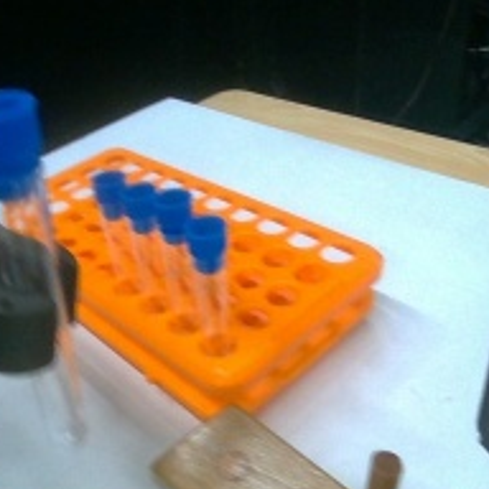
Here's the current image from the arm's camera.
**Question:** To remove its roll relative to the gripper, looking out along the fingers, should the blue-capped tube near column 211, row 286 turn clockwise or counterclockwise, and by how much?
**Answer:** turn it clockwise by 9°

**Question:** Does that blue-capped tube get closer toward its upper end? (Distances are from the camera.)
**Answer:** yep

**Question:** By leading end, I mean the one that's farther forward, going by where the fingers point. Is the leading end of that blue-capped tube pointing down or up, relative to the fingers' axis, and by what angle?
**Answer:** down by 62°

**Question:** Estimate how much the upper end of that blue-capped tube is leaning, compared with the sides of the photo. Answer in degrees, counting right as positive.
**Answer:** -6

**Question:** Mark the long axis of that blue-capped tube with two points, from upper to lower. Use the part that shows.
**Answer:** column 204, row 216 and column 219, row 355

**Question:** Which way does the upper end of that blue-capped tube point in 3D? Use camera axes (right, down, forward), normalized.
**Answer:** (-0.04, -0.76, -0.65)

